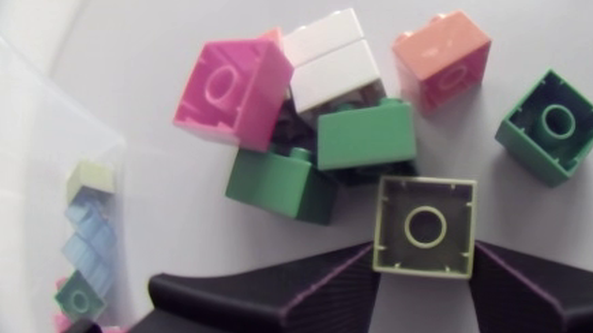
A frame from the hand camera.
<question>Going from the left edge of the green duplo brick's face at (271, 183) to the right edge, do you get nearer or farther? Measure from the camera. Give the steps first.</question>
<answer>Normal (right, down, forward): [-0.44, -0.23, -0.87]
Result: Nearer</answer>
